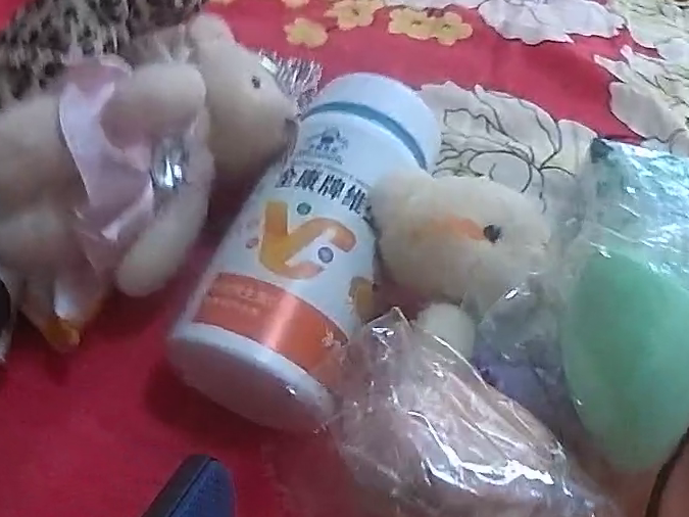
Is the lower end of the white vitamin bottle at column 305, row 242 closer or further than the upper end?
Closer.
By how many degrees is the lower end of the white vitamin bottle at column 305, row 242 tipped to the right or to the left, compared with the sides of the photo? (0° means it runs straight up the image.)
Left by 24°.
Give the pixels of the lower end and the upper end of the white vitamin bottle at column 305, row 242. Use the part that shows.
column 235, row 414 and column 384, row 73
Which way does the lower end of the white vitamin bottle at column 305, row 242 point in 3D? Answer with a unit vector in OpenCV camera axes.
(-0.31, 0.80, -0.52)
